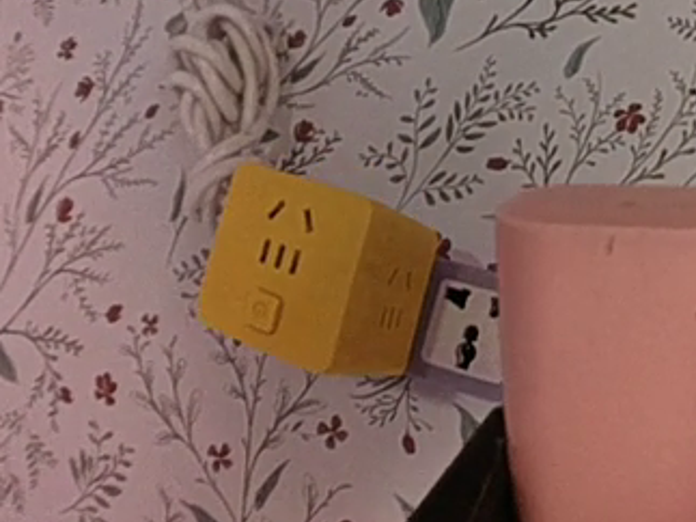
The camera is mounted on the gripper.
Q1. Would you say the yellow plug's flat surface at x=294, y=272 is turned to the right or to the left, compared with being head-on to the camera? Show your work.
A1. Normal (right, down, forward): x=-0.47, y=-0.15, z=-0.87
Result: left

